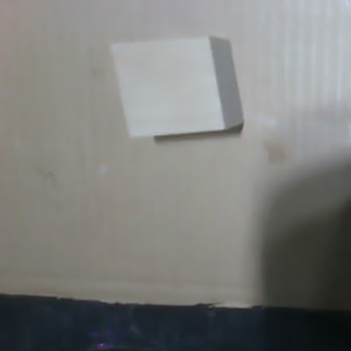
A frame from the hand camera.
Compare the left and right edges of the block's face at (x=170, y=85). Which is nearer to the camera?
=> right
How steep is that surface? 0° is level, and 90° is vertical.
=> 1 degree
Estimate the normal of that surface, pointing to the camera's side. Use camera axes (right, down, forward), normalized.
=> (-0.30, 0.17, -0.94)
